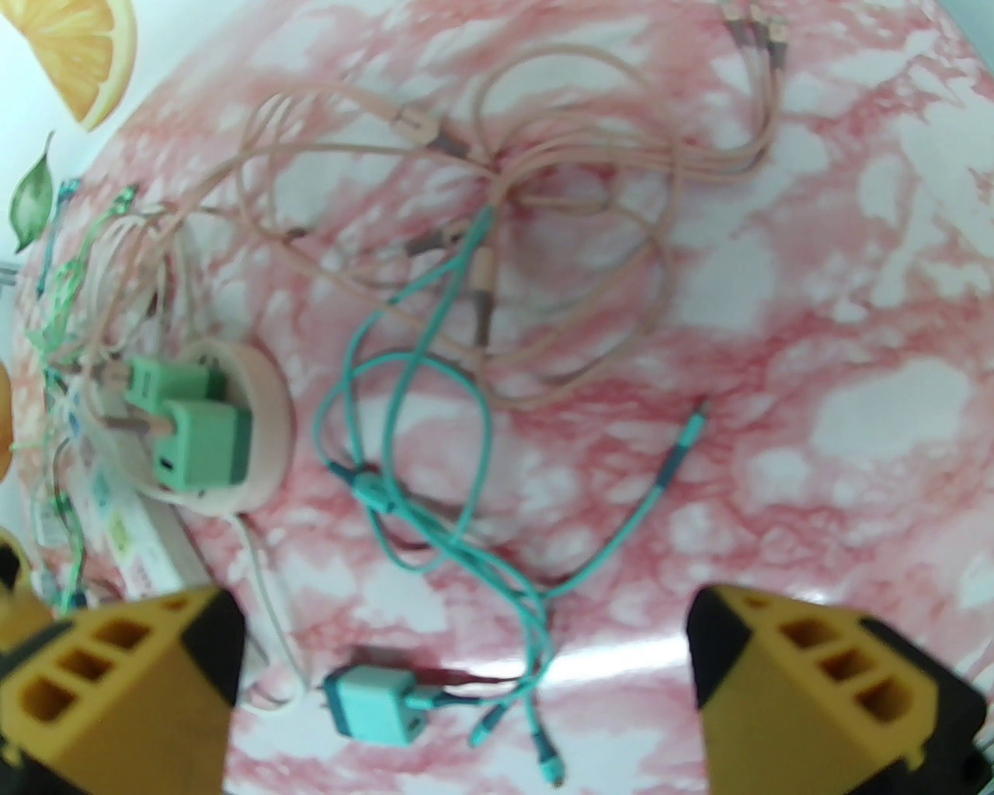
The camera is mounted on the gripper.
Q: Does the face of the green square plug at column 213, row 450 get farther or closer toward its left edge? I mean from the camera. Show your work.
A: Normal (right, down, forward): [0.93, 0.16, -0.32]
Result: closer
